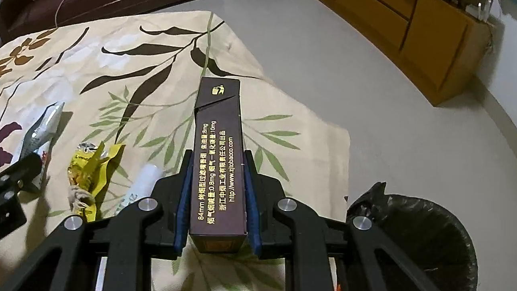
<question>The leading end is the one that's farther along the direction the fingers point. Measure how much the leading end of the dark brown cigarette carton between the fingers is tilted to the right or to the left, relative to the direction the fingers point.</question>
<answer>0 degrees</answer>
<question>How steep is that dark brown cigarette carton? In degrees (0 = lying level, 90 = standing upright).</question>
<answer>3 degrees</answer>
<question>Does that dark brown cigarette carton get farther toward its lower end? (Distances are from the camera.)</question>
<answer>no</answer>
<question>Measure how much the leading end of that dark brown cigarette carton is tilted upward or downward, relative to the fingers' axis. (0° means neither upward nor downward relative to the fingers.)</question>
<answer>up by 31 degrees</answer>
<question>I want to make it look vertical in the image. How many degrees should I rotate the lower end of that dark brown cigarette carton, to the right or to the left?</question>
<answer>turn it right by 1 degree</answer>
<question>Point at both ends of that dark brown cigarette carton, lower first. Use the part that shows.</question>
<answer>(216, 253) and (218, 77)</answer>
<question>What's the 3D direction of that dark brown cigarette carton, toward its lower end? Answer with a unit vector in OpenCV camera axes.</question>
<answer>[0.09, 0.84, -0.54]</answer>
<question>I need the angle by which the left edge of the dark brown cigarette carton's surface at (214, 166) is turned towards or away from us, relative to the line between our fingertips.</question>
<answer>away by 2 degrees</answer>
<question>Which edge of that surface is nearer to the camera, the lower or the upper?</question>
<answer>lower</answer>
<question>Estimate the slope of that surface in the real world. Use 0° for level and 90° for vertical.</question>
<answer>4 degrees</answer>
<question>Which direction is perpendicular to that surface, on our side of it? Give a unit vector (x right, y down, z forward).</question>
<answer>[0.09, -0.54, -0.83]</answer>
